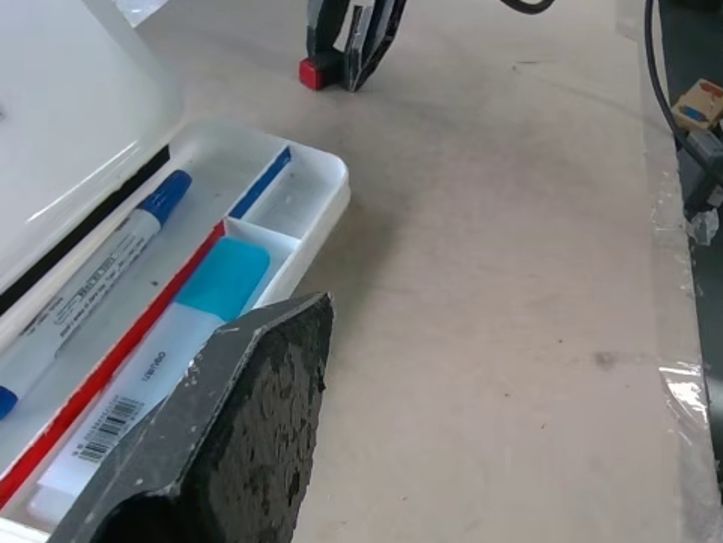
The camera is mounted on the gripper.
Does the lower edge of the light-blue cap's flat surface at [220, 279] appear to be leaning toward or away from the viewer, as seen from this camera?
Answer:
Toward
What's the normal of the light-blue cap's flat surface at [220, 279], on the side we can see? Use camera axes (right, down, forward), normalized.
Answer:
(0.06, -0.67, -0.74)
